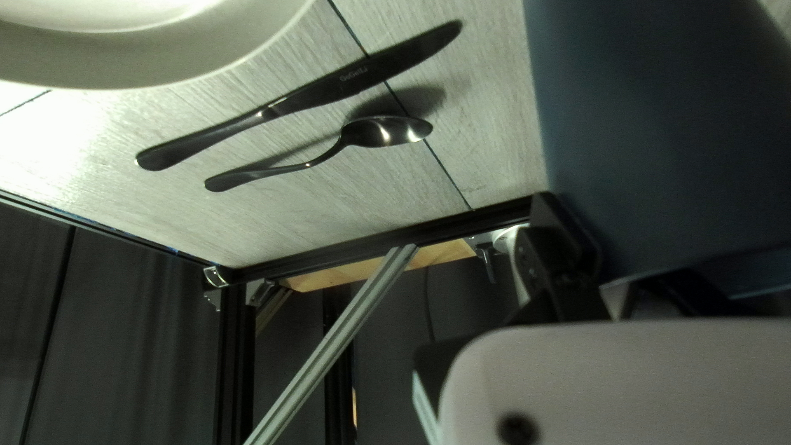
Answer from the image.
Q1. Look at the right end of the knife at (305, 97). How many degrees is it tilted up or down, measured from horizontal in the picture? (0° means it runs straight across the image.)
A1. 22° up.

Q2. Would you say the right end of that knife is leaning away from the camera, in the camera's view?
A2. No.

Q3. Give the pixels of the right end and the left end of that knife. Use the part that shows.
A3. (464, 33) and (138, 166)

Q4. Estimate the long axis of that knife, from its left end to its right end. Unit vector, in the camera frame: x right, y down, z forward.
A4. (0.91, -0.24, -0.34)

